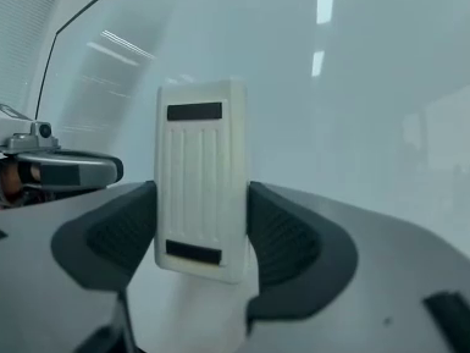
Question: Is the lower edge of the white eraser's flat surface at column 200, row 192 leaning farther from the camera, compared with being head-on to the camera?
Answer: Yes

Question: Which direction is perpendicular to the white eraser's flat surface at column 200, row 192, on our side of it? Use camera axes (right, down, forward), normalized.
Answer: (-0.05, 0.23, -0.97)

